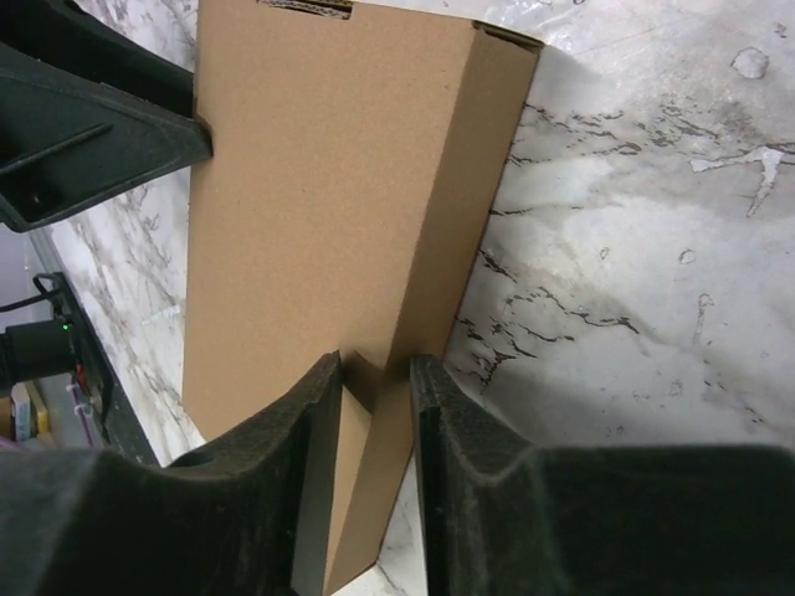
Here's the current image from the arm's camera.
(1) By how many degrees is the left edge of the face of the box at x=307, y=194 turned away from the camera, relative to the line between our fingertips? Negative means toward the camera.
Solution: 45
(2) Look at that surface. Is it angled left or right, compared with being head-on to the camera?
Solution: left
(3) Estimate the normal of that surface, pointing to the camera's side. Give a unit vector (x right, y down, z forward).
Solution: [-0.70, 0.15, -0.70]
